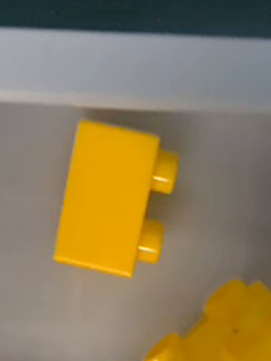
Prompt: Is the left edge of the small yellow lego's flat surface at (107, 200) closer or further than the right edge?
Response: Further

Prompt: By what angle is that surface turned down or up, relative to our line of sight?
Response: 9 deg down

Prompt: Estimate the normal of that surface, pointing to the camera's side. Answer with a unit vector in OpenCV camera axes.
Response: x=-0.10, y=0.12, z=-0.99

